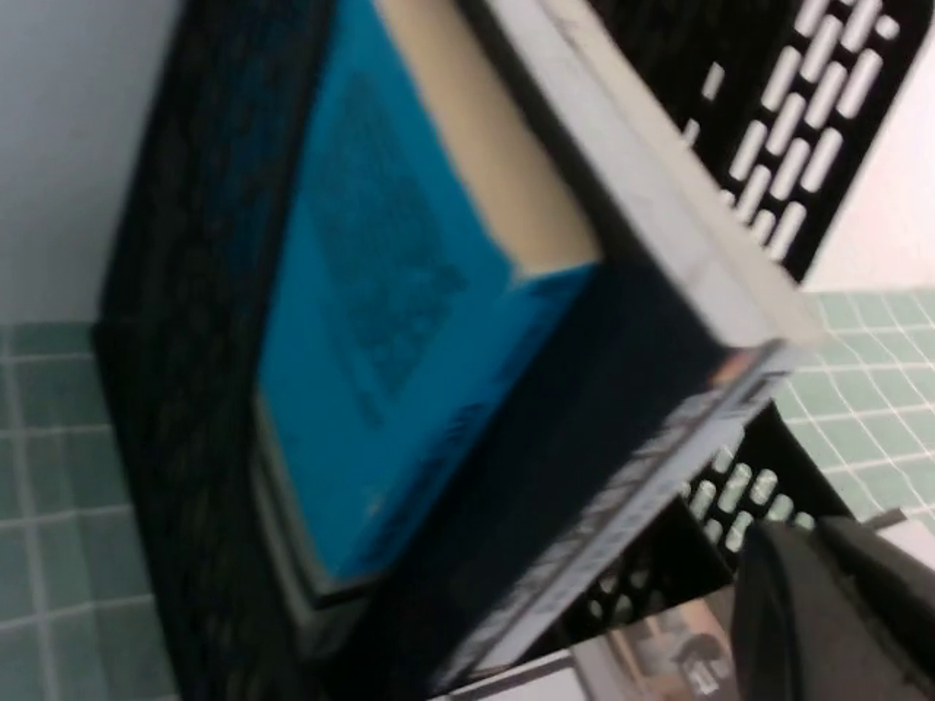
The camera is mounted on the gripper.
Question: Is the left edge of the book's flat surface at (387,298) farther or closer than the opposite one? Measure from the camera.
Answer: Farther.

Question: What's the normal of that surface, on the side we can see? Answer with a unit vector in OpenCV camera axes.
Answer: x=-0.83, y=0.02, z=-0.55

